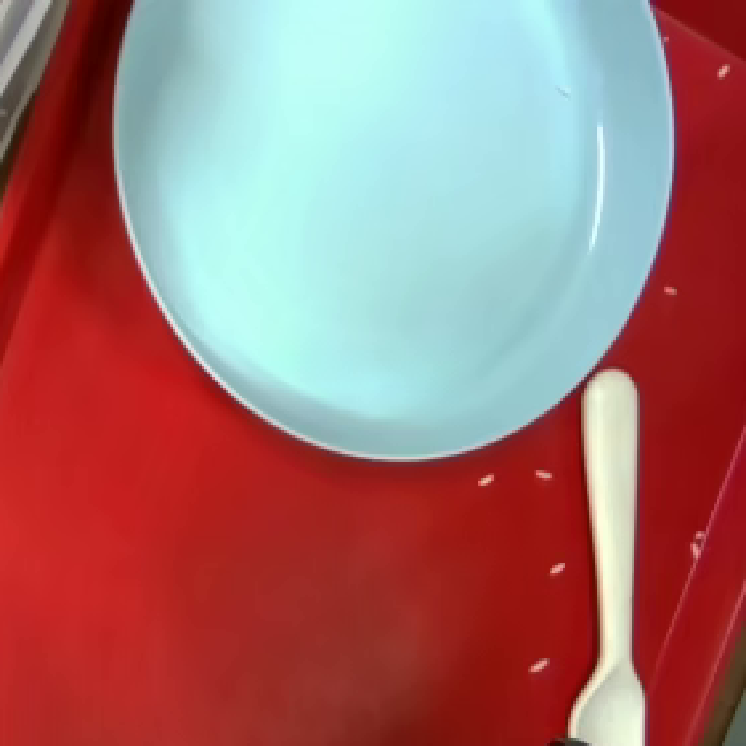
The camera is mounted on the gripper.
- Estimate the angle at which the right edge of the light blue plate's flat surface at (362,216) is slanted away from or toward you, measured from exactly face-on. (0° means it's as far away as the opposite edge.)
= Away from me by 29 degrees
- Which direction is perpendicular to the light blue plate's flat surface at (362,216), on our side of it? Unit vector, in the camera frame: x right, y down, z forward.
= [0.50, 0.01, -0.87]
